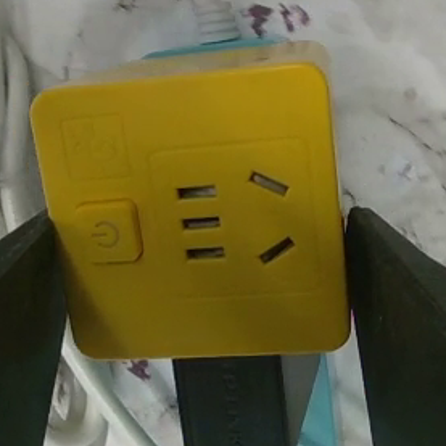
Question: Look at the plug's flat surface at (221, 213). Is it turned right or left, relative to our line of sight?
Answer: left

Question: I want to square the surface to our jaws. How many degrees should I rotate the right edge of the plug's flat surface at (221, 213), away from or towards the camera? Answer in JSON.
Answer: {"turn": "away", "degrees": 8}

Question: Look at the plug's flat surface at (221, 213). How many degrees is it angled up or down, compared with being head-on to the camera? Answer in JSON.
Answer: {"direction": "down", "degrees": 18}

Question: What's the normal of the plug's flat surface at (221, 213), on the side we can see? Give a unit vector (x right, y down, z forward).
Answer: x=-0.17, y=0.31, z=-0.93

